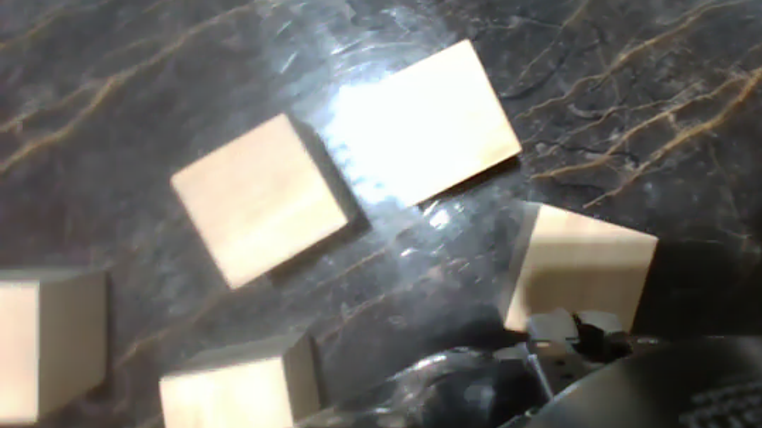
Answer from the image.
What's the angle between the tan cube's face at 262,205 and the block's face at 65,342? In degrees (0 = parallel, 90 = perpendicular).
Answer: 76 degrees.
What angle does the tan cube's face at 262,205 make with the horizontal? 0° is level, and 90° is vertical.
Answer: 1 degree.
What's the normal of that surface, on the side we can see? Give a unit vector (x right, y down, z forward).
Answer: (-0.07, -0.02, -1.00)
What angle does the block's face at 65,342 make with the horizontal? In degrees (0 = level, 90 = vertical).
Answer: 77 degrees.
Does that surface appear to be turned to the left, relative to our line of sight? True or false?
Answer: False.
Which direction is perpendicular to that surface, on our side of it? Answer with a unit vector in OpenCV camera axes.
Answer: (0.95, -0.01, -0.31)
